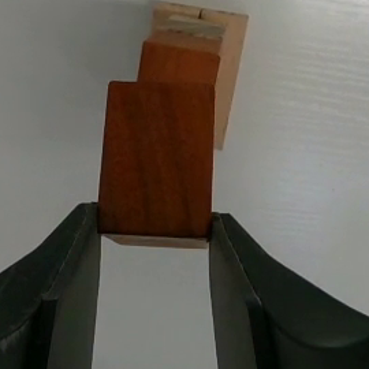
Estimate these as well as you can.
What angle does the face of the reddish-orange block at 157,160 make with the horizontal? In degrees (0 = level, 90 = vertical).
34 deg
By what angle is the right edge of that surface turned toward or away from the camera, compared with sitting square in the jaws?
toward by 2 deg
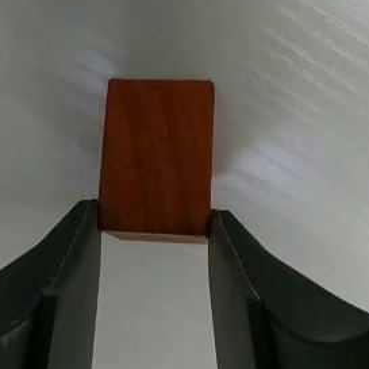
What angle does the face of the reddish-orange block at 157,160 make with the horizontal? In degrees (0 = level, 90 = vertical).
35 deg
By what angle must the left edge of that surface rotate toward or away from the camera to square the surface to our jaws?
turn it toward the camera by 2 deg
